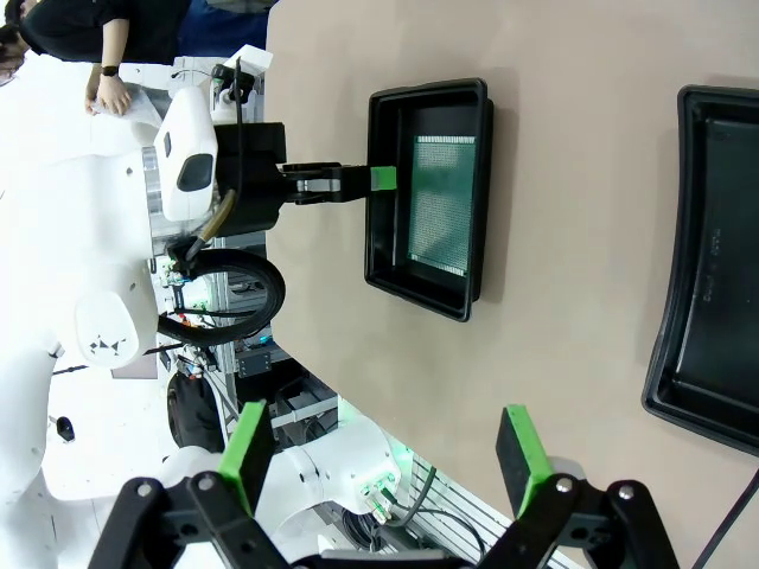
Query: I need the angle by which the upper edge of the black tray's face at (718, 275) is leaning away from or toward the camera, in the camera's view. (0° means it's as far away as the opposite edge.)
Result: 7 deg toward.
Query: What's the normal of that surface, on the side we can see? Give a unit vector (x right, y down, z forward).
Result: [-0.75, 0.15, -0.64]
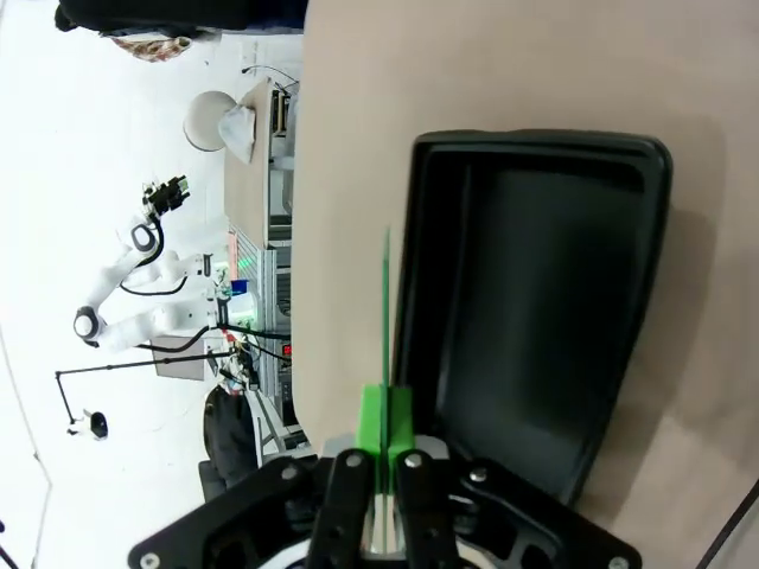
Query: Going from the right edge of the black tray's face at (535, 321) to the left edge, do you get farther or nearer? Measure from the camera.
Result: Farther.
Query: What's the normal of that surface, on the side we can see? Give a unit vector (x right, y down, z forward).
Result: [-0.89, 0.05, -0.45]
